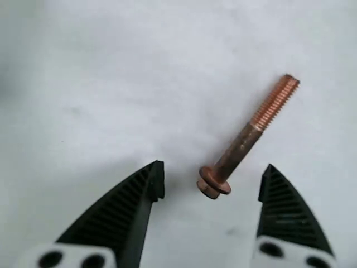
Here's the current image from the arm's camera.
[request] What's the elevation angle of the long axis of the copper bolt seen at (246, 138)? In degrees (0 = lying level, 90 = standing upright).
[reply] 8 deg.
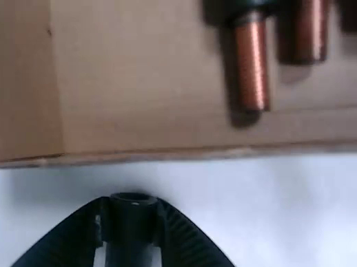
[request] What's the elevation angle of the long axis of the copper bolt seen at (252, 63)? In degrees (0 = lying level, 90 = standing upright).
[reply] 6 deg.
